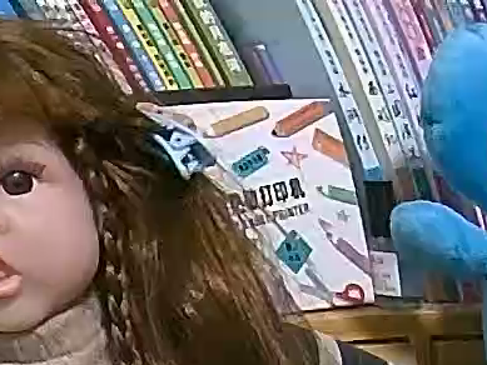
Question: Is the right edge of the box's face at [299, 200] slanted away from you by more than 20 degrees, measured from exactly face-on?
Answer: yes

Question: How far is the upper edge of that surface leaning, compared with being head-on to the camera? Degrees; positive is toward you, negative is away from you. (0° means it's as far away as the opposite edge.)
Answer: -5

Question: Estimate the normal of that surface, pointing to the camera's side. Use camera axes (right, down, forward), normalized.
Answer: (0.47, -0.10, -0.88)

